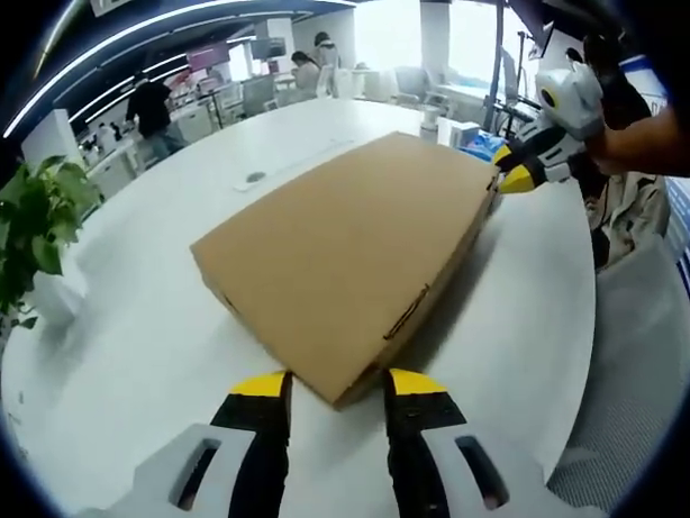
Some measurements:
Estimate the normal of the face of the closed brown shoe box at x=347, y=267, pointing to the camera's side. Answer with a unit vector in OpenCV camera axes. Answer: x=-0.03, y=-0.65, z=-0.76
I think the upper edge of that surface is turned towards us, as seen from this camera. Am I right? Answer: no
